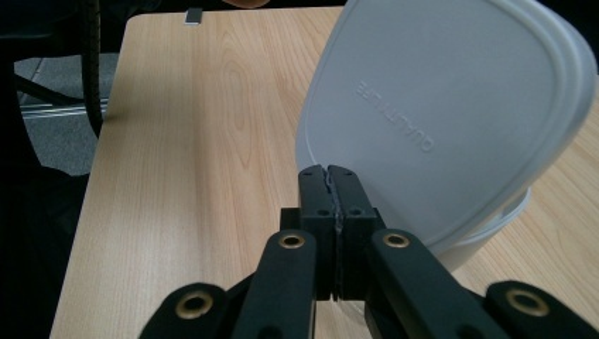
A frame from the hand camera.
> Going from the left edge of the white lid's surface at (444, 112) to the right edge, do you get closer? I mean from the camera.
yes
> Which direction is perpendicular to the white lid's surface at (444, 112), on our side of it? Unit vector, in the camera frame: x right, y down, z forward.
[-0.78, 0.05, -0.62]
